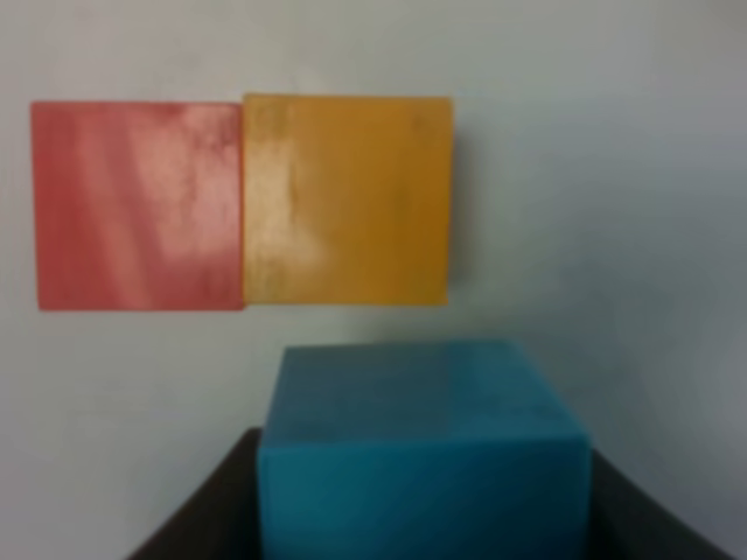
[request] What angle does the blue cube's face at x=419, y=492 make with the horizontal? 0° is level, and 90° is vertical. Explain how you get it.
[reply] Normal (right, down, forward): [0.06, 0.13, -0.99]
Up: [0.01, 0.09, -1.00]
Result: 4°
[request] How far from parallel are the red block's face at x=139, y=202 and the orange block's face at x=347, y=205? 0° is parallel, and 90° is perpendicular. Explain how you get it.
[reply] Normal (right, down, forward): [0.01, 0.10, -1.00]
Other normal: [0.03, 0.09, -1.00]
Result: 1°
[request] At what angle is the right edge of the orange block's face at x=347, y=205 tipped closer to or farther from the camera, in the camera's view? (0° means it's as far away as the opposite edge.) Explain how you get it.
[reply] Normal (right, down, forward): [0.03, 0.09, -1.00]
Result: 0°
